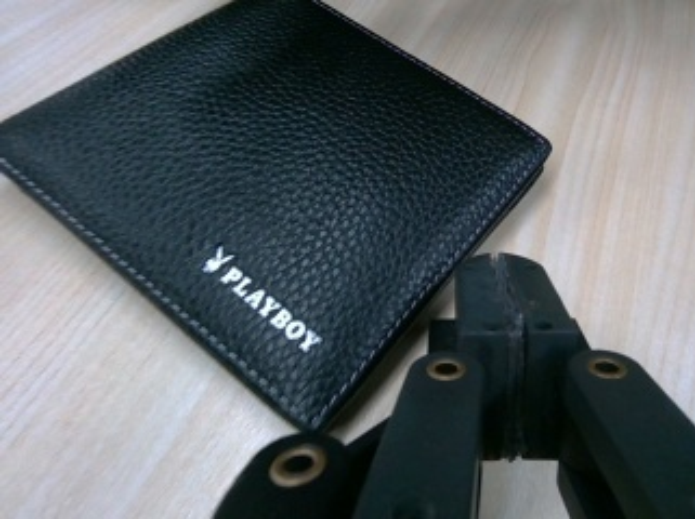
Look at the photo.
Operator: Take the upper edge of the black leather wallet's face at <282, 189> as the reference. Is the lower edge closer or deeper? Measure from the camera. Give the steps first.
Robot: Normal (right, down, forward): [-0.09, -0.49, -0.87]
Result: Closer
